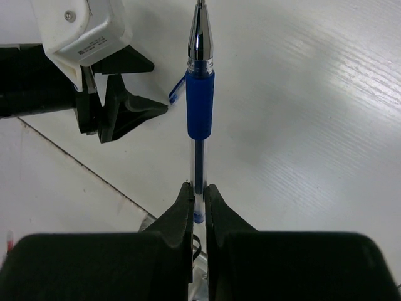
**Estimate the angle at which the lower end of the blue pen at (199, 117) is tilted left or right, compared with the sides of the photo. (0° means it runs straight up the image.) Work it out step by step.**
Ends: lower (197, 222); upper (202, 0)
Result: 1° left

